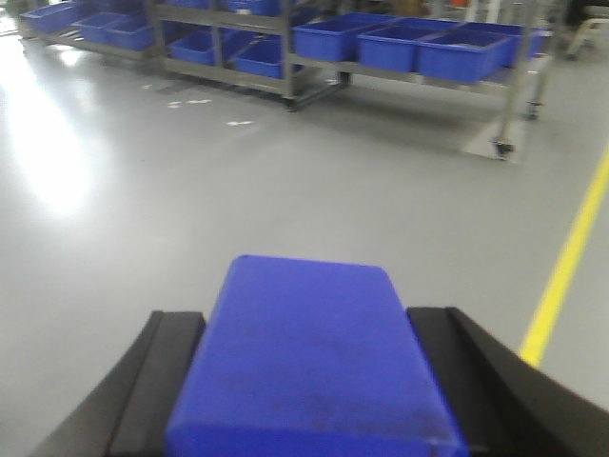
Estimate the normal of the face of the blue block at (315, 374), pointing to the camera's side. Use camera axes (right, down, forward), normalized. (0.03, -0.93, -0.38)
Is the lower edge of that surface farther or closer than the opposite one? closer
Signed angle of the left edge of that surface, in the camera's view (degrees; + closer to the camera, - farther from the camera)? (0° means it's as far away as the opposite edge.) 3
